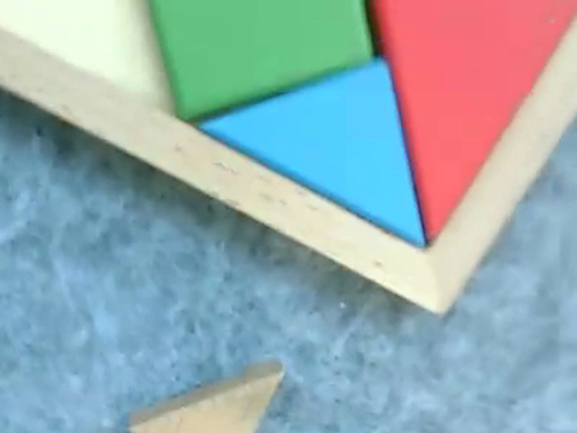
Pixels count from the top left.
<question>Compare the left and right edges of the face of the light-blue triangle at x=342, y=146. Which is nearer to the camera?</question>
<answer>Left</answer>
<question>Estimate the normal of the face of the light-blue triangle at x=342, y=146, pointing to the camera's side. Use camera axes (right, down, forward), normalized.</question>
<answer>(0.14, 0.11, -0.98)</answer>
